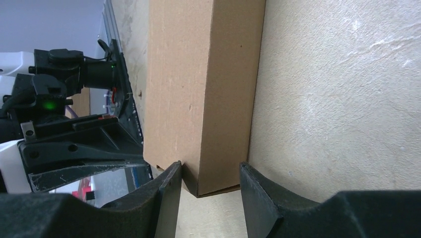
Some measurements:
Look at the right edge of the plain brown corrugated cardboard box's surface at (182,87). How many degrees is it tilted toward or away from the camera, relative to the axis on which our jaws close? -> Toward the camera by 51°
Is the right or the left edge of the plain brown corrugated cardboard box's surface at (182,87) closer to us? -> The right edge
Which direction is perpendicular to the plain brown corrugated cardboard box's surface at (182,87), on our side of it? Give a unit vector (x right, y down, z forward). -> x=-0.78, y=0.00, z=-0.62
